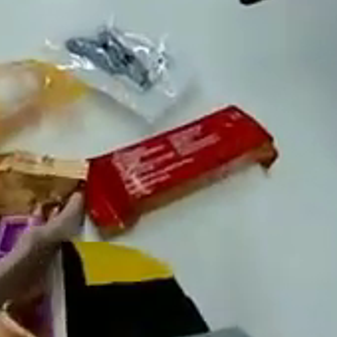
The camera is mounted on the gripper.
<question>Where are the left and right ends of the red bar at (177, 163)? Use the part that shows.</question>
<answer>(85, 202) and (265, 117)</answer>
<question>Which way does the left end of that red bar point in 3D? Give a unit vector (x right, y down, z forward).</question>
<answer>x=-0.84, y=0.35, z=-0.41</answer>
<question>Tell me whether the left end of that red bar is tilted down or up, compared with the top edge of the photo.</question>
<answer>Down.</answer>
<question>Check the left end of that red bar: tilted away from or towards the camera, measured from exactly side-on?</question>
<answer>Towards.</answer>
